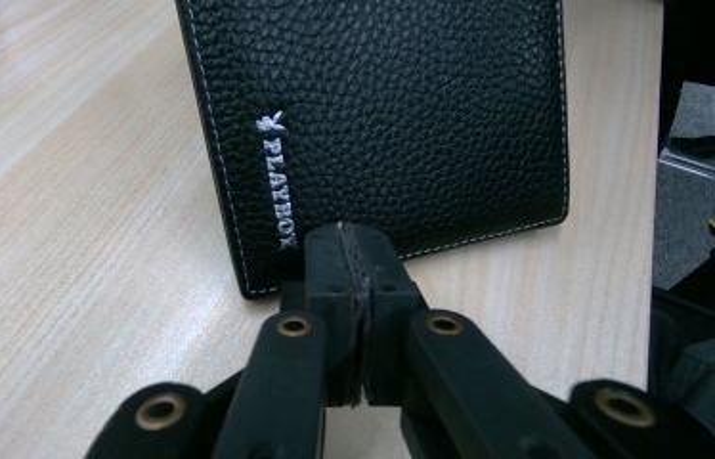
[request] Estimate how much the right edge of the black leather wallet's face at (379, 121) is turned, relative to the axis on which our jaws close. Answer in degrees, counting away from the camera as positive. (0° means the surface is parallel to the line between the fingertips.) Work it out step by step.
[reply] Normal (right, down, forward): x=0.31, y=0.19, z=-0.93
Line between the fingertips: x=0.99, y=0.00, z=0.11
Result: 12
